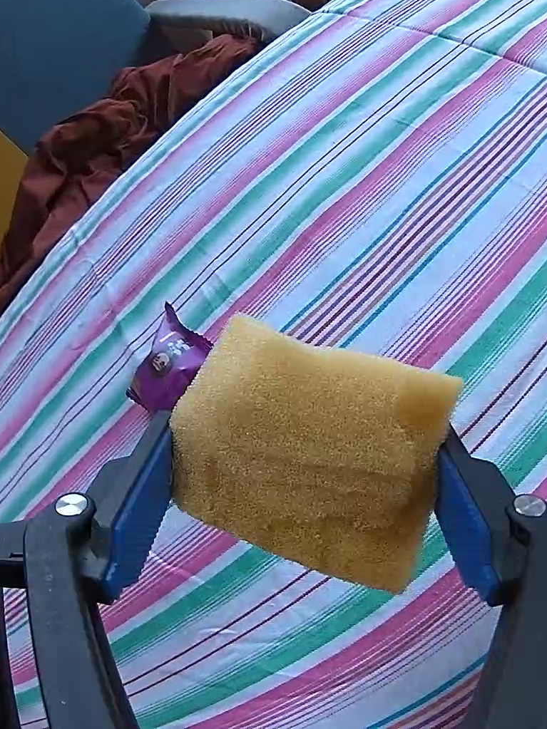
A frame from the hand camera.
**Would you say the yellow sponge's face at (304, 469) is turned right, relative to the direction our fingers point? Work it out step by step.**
Normal (right, down, forward): [-0.24, 0.09, -0.97]
Fingers: [0.05, -0.39, 0.92]
Result: no

